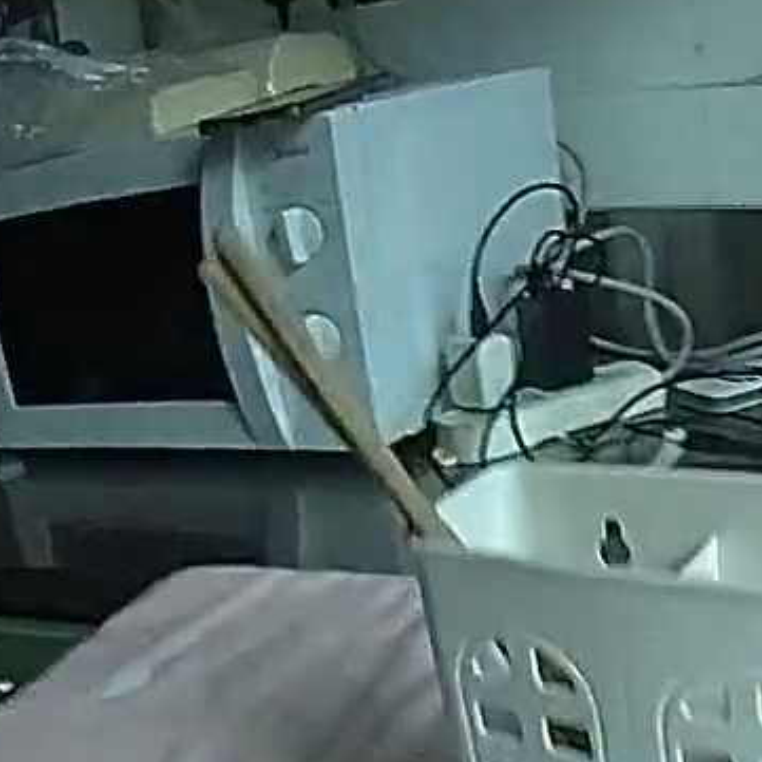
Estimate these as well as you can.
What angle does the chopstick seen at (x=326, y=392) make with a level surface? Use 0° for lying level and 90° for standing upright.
62°

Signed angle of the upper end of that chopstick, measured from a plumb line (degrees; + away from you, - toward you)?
6

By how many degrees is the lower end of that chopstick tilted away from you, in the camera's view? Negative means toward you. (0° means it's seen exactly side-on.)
7

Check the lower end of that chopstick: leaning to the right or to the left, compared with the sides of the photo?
right

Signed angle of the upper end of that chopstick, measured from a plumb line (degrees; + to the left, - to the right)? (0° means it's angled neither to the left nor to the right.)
27

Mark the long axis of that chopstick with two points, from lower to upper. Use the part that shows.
(x=447, y=545) and (x=207, y=240)

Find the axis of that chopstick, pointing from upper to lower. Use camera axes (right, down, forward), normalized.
[0.60, 0.78, 0.14]

